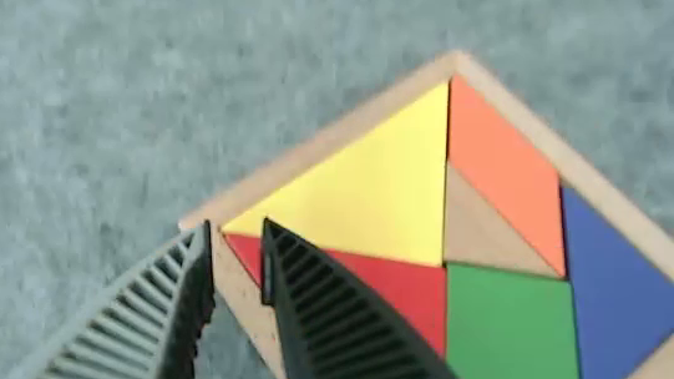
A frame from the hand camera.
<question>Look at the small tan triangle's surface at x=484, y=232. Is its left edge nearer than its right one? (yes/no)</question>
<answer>Yes.</answer>
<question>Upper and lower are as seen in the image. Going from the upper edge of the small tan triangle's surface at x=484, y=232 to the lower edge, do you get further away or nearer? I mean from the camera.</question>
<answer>Nearer.</answer>
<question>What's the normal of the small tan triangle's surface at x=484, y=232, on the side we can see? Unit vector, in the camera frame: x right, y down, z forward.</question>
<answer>[0.15, -0.38, -0.92]</answer>
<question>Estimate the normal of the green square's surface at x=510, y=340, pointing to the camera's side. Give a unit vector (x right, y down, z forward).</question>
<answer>[0.11, -0.38, -0.92]</answer>
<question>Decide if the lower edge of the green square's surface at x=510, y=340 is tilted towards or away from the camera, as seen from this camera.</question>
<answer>Towards.</answer>
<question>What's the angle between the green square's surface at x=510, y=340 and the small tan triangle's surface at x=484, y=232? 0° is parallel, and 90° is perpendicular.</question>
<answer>2°.</answer>
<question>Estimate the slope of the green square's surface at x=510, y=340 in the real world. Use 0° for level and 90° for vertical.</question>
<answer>2°.</answer>
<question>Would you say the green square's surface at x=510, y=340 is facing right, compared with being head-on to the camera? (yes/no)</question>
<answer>Yes.</answer>
